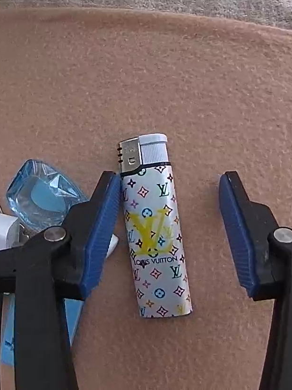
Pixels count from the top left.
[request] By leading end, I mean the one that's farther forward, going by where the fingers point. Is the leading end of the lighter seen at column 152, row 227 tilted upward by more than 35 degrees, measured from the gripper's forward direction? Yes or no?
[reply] Yes
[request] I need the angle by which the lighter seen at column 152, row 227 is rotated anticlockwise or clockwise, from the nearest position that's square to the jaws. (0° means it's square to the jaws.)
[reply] Anticlockwise by 8 degrees
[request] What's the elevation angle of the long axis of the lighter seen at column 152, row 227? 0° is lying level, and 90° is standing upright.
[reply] 3 degrees
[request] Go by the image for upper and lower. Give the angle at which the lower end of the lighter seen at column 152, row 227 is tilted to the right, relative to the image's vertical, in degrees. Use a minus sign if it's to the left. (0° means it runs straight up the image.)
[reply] 7
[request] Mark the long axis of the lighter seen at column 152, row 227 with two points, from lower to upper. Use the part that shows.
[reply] column 165, row 317 and column 142, row 135
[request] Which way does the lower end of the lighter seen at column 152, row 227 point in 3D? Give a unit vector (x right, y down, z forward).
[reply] [0.11, 0.99, -0.02]
